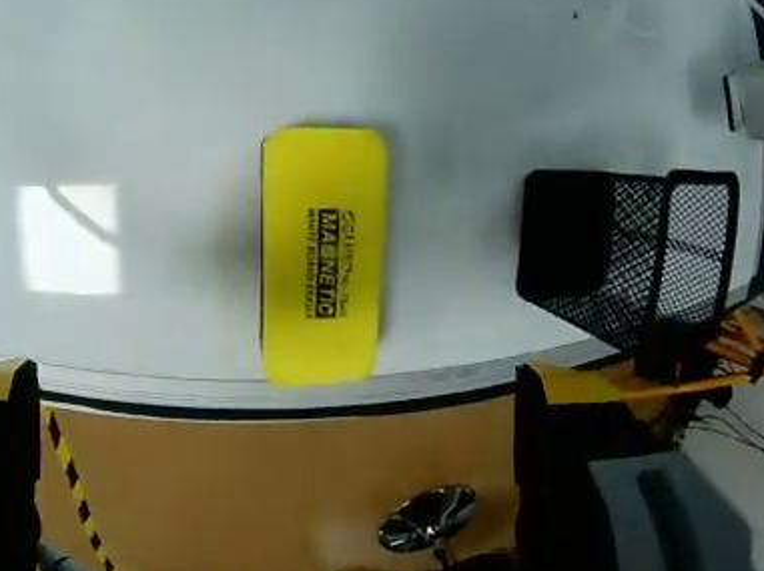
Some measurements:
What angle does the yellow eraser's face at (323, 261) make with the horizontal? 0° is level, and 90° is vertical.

2 deg

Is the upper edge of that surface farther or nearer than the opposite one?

nearer

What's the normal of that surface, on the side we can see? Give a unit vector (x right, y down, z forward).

[0.26, 0.28, -0.92]

